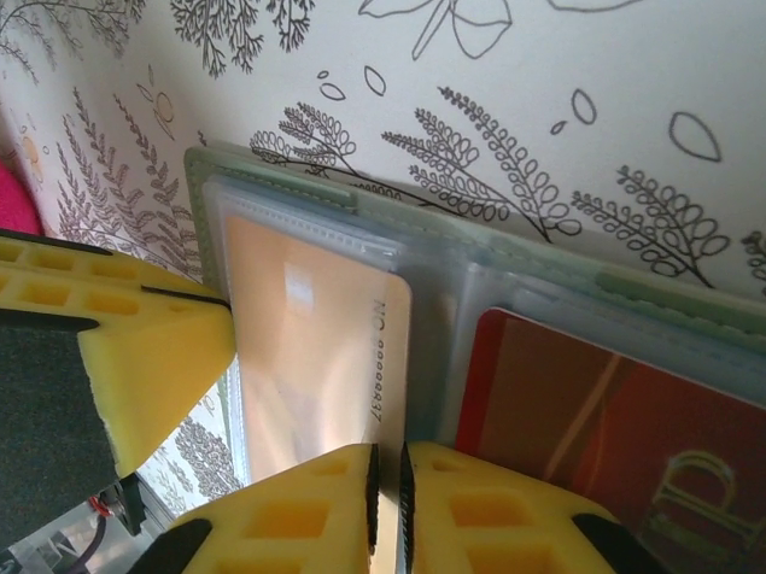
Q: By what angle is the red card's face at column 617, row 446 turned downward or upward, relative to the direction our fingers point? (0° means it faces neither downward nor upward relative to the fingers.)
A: 1 degree up.
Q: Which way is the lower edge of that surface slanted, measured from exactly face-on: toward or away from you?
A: Away.
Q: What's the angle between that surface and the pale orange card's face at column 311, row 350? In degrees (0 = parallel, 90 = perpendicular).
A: 6 degrees.
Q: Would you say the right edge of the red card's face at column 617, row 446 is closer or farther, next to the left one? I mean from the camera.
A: Closer.
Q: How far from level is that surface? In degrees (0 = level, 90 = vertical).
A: 4 degrees.
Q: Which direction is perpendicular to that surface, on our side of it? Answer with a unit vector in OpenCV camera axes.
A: (-0.58, 0.34, -0.74)
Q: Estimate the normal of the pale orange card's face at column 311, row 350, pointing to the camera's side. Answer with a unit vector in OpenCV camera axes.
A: (-0.67, 0.30, -0.68)
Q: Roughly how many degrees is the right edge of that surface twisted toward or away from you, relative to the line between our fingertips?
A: 42 degrees toward.
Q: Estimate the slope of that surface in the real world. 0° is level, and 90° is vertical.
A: 4 degrees.
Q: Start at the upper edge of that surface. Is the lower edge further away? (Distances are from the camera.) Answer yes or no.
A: Yes.
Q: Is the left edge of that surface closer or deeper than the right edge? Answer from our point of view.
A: Deeper.
